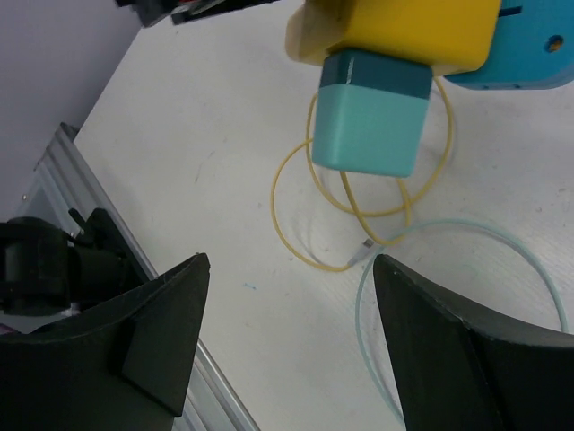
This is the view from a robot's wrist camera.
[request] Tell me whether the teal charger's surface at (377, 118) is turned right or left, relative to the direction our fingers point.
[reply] Right
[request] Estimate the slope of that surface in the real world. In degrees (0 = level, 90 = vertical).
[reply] 49°
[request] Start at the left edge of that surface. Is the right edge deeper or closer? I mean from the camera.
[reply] Deeper
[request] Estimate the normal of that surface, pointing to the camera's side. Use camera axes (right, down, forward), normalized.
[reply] (0.19, 0.29, -0.94)
